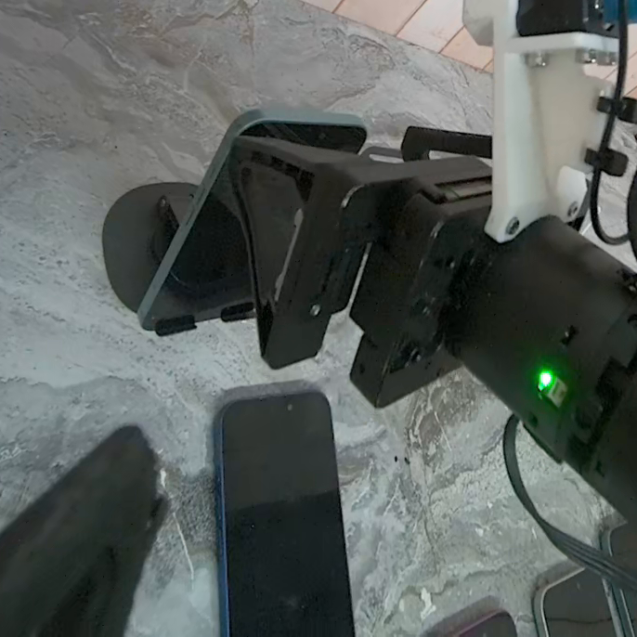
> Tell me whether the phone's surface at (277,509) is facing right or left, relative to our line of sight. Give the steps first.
Normal (right, down, forward): x=0.50, y=-0.26, z=-0.82
Result: Right.
